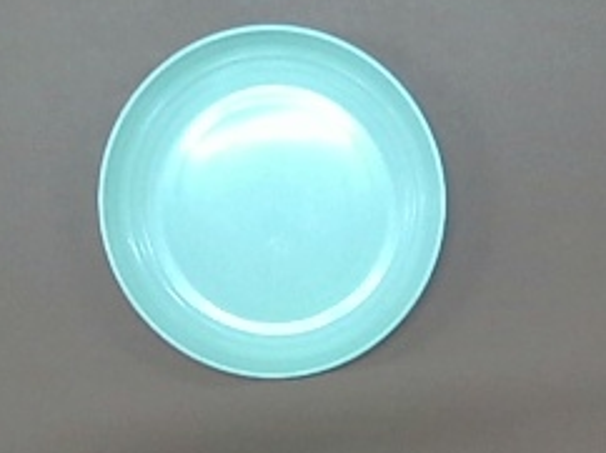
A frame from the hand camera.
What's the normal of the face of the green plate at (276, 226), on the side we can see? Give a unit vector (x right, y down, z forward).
x=-0.01, y=0.02, z=-1.00
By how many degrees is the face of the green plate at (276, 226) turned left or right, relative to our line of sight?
left by 2 deg
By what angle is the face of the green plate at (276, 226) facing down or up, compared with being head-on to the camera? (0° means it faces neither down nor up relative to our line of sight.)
down by 1 deg
